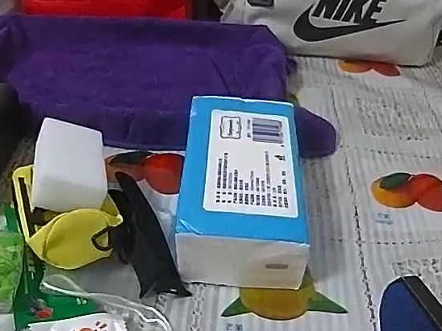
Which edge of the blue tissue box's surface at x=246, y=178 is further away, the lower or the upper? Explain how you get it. Normal (right, down, forward): x=0.07, y=-0.74, z=-0.67
Result: upper
